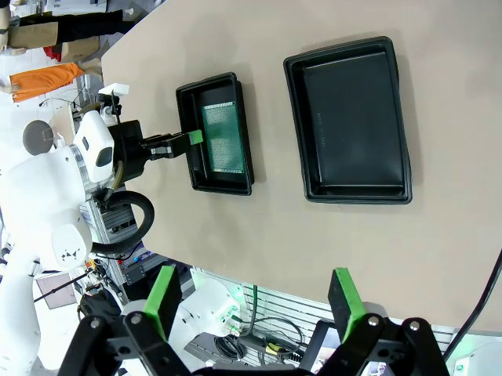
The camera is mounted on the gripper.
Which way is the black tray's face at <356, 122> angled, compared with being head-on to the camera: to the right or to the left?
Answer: Left.
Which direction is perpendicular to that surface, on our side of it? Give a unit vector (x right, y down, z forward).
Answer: (-0.60, 0.29, -0.75)
